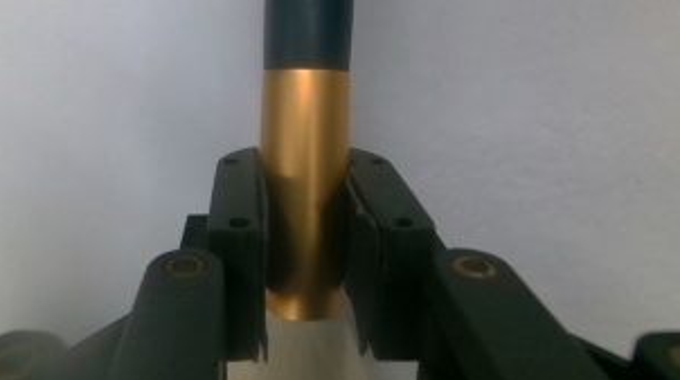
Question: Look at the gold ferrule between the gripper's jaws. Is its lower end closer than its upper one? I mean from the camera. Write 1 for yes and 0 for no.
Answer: 0

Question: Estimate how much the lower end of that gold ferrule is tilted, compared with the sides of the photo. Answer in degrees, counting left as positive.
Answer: 0

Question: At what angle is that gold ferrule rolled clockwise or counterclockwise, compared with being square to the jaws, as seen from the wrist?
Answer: counterclockwise by 1 degree

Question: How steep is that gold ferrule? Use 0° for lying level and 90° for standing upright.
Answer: 5 degrees

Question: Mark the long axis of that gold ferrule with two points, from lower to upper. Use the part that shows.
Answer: [304, 320] and [306, 68]

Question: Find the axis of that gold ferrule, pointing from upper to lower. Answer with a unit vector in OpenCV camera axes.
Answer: x=-0.02, y=0.98, z=0.20

